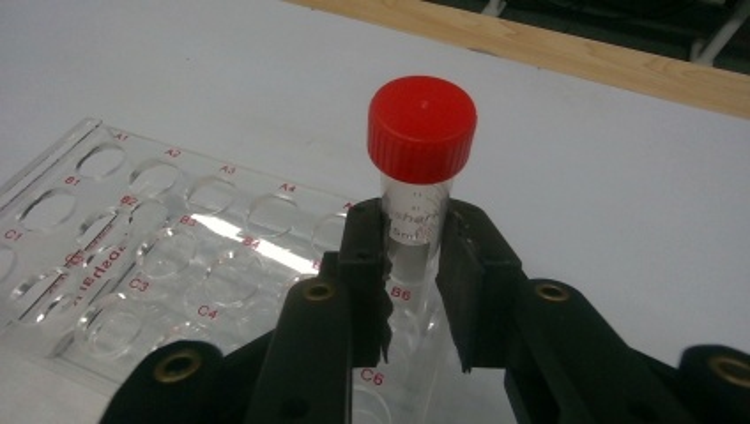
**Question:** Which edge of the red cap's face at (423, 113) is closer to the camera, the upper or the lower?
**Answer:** lower

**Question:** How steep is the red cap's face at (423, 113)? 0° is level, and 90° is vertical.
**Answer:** 6 degrees

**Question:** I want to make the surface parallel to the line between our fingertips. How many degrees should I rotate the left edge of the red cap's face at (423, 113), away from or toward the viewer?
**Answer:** turn it 1 degree away from the viewer

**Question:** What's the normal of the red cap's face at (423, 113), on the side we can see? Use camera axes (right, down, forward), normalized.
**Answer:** (0.03, -0.49, -0.87)

